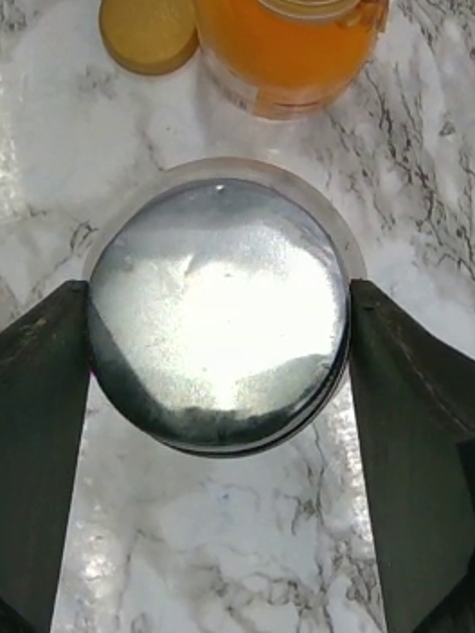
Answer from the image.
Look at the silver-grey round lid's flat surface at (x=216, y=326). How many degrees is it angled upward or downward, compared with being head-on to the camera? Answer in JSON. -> {"direction": "up", "degrees": 7}
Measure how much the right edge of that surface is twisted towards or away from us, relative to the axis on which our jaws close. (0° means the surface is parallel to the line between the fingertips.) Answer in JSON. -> {"direction": "towards", "degrees": 3}
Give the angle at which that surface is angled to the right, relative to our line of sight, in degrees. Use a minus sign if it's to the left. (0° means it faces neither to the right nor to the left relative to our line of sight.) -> -6
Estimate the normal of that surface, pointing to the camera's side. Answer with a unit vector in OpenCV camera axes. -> [-0.07, -0.13, -0.99]
